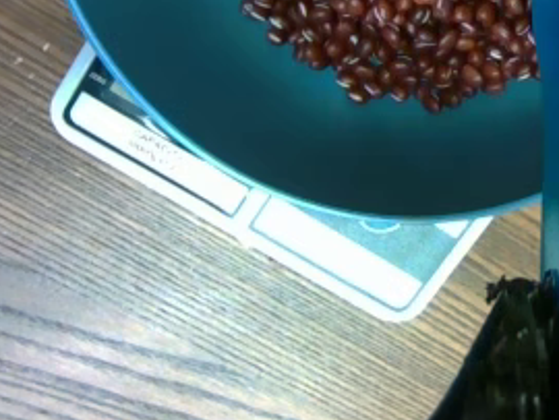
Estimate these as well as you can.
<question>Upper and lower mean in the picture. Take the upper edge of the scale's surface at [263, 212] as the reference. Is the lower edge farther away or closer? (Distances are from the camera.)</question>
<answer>Farther away.</answer>
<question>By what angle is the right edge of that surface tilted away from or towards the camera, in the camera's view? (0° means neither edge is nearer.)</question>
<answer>Towards the camera by 20°.</answer>
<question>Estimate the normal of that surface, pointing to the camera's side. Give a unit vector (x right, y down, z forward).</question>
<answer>[-0.30, 0.41, -0.86]</answer>
